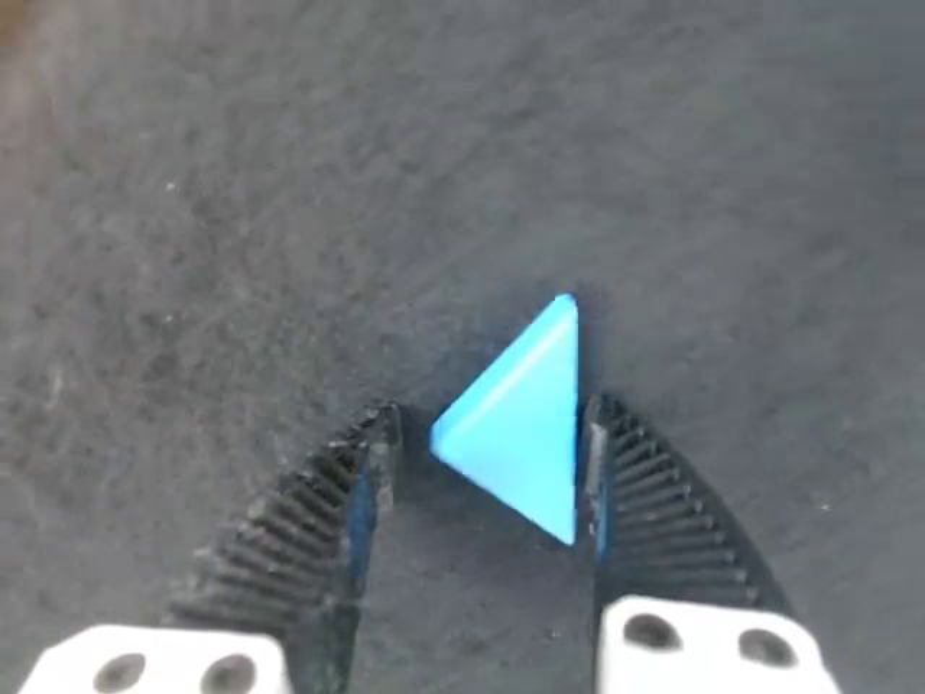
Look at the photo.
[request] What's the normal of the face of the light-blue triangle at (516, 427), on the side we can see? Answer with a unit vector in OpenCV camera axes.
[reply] x=-0.01, y=0.28, z=-0.96
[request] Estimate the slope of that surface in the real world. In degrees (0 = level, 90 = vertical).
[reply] 10 degrees
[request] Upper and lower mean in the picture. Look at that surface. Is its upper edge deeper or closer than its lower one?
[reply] Closer
